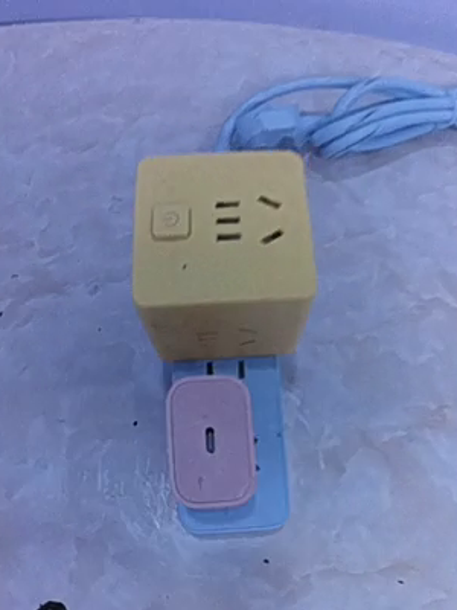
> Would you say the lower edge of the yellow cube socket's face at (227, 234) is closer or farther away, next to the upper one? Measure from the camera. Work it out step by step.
Normal (right, down, forward): [0.00, -0.35, -0.94]
Result: closer
